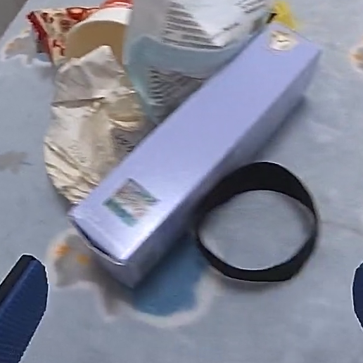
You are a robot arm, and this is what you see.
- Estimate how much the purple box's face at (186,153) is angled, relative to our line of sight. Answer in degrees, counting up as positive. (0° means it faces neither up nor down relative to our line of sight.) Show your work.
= Normal (right, down, forward): [-0.01, -0.45, -0.89]
Result: 30
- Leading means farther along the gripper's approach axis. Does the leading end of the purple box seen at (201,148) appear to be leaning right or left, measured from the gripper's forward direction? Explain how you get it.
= Ends: upper (307,37); lower (94,259)
Axis, lower to upper (right, down, forward): [0.65, -0.68, 0.34]
Fingers: [0.04, -0.34, 0.94]
Result: Right
